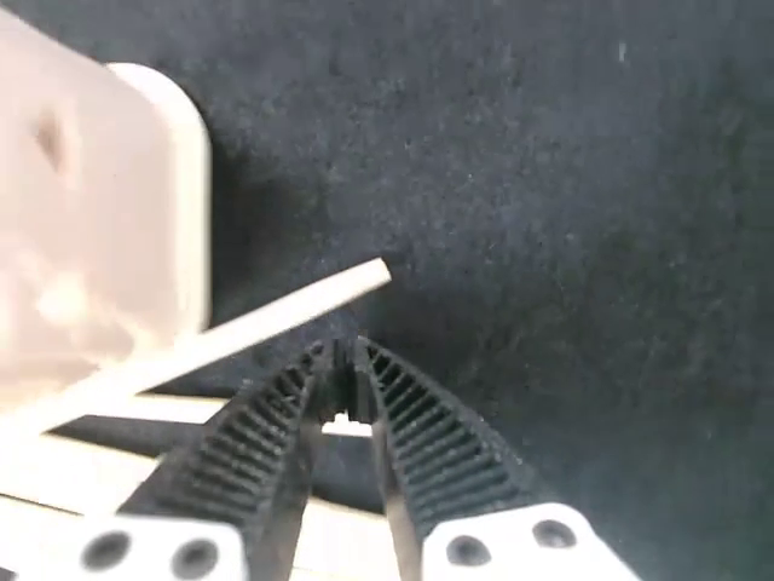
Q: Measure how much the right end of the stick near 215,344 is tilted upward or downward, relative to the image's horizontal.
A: 24° up
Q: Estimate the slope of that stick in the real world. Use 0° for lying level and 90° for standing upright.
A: 1°
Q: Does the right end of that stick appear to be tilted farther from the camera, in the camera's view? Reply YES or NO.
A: NO
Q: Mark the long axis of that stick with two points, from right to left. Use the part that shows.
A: 386,267 and 2,440
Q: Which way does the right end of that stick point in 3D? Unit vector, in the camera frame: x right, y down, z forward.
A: (0.90, -0.40, -0.20)
